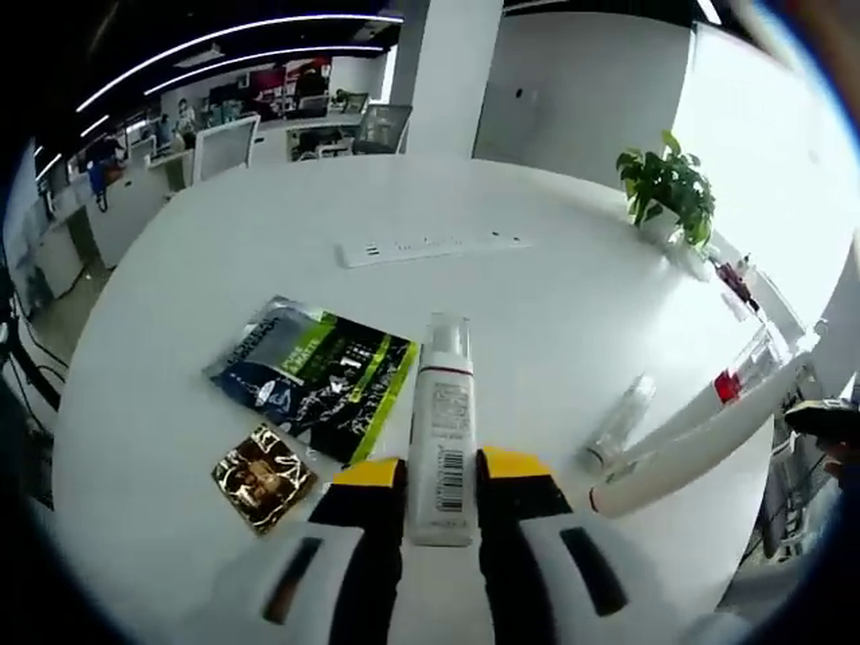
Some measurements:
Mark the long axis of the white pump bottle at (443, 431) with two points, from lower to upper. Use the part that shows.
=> (439, 546) and (446, 313)
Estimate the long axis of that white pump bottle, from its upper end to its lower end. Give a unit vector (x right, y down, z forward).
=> x=-0.06, y=0.66, z=-0.75
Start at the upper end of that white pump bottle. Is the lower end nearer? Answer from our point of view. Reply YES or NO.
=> YES
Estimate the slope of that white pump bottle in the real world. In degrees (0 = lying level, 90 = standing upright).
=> 3°.
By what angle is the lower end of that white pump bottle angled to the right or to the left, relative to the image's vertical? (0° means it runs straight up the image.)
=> Left by 2°.
